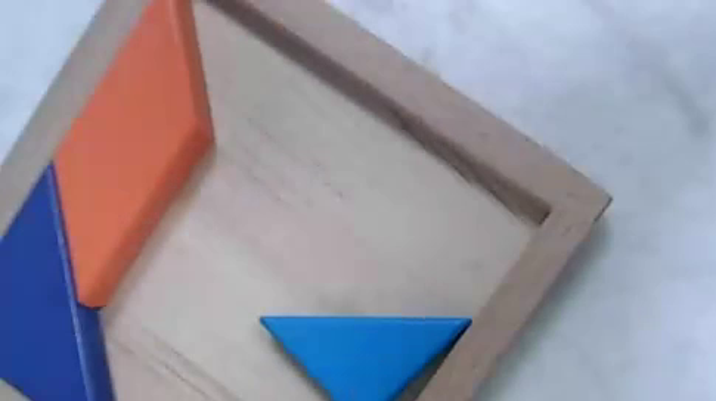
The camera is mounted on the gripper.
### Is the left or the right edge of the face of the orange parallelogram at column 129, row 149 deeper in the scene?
the left edge

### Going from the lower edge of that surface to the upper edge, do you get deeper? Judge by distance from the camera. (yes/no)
yes

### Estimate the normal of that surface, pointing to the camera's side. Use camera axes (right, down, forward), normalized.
[-0.24, -0.21, -0.95]

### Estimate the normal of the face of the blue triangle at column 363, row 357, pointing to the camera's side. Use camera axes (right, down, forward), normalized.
[-0.25, -0.22, -0.94]

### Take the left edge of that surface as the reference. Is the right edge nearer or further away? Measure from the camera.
nearer

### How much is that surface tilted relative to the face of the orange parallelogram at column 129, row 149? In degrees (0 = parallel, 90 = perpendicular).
1 deg

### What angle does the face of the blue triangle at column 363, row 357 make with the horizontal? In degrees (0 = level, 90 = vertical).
1 deg

